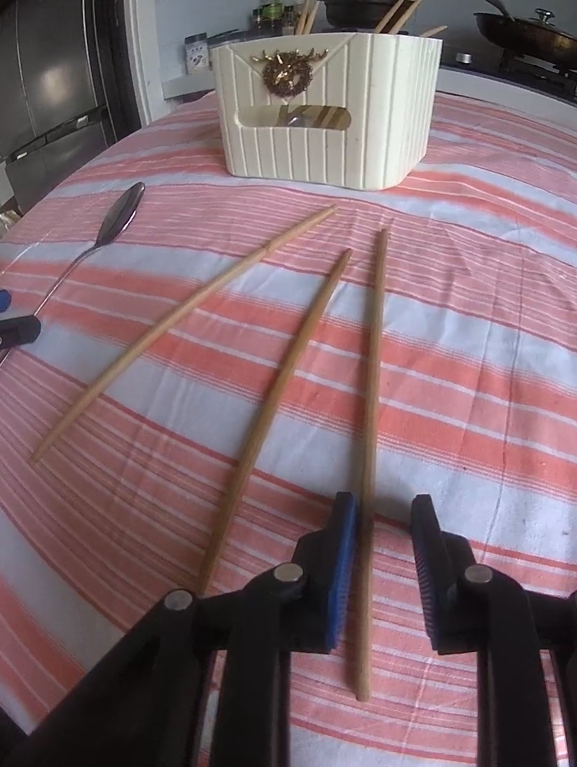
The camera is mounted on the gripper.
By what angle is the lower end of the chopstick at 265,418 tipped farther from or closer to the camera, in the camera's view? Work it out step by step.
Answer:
Ends: lower 198,594; upper 349,249
Axis, upper to lower (right, down, forward): (-0.37, 0.81, -0.46)
Result: closer by 28°
